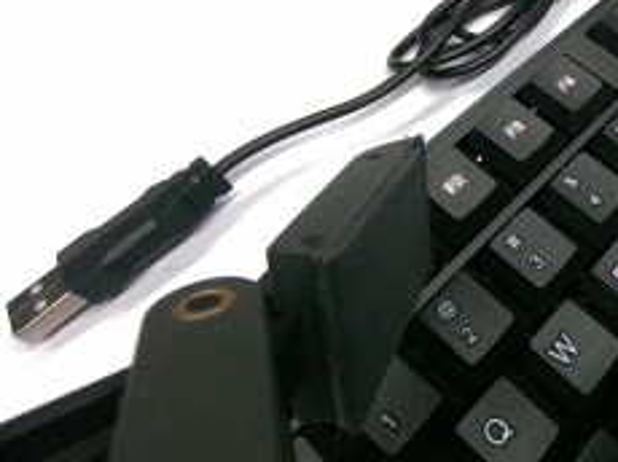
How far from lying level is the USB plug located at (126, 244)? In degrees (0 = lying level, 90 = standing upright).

5°.

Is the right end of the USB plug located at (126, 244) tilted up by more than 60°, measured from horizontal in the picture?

No.

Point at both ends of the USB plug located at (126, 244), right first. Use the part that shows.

(217, 173) and (12, 332)

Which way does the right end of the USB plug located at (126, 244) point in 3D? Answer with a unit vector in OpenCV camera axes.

(0.72, -0.69, 0.04)

